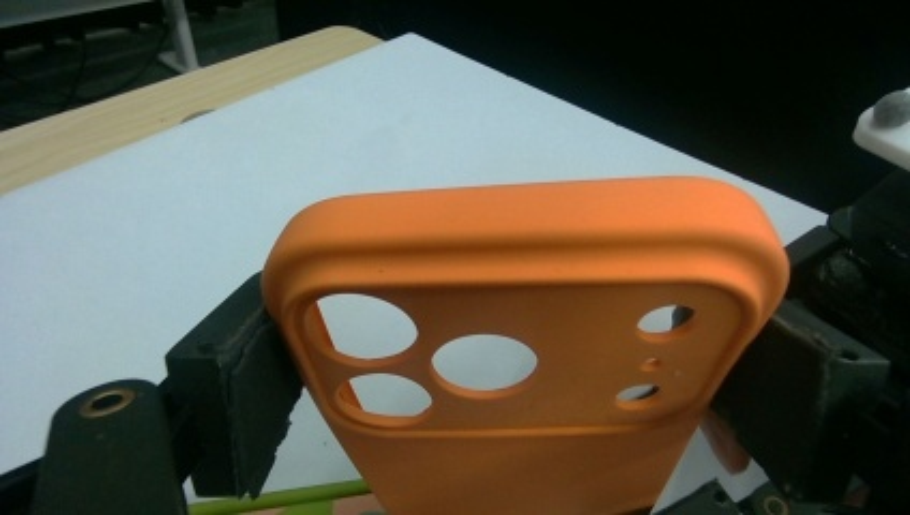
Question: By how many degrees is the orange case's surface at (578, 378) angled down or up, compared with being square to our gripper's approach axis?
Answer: down by 23 degrees

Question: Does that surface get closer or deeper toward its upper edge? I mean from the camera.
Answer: closer

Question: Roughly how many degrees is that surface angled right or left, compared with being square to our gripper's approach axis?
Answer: left by 2 degrees

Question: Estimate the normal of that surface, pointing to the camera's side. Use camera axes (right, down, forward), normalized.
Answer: [-0.04, 0.67, -0.75]

